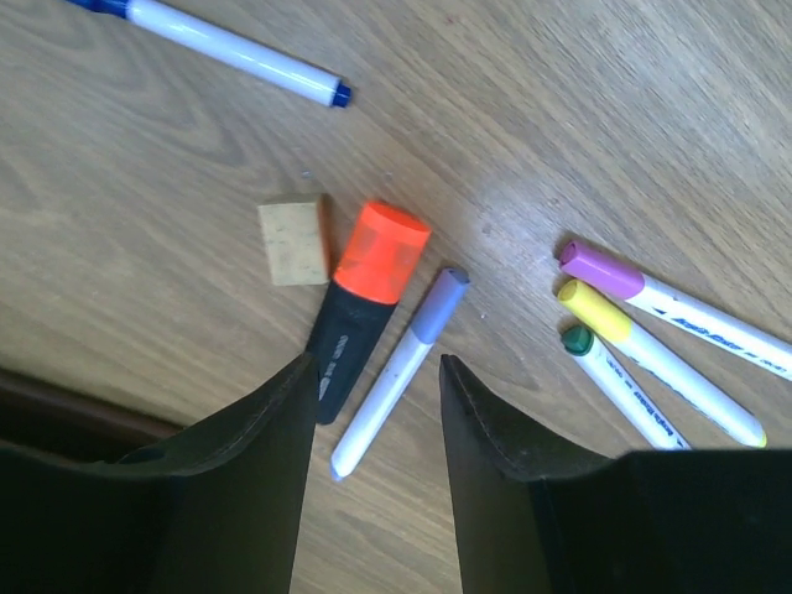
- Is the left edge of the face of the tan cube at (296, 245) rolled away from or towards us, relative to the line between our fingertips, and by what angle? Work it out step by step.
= Normal (right, down, forward): (-0.04, 0.47, -0.88)
Line between the fingertips: (1.00, 0.00, -0.01)
Result: 2° away.
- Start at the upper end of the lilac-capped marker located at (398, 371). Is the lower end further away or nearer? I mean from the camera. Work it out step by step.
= Ends: lower (334, 479); upper (460, 268)
Axis, upper to lower (right, down, forward): (-0.43, 0.79, 0.44)
Result: Further away.
